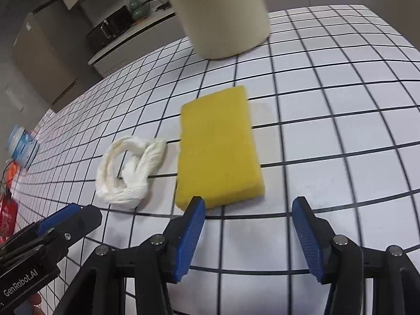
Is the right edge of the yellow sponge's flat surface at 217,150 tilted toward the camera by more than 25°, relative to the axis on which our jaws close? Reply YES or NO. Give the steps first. Normal (right, down, forward): [-0.41, -0.49, -0.77]
Line between the fingertips: [0.98, 0.01, -0.18]
Result: NO
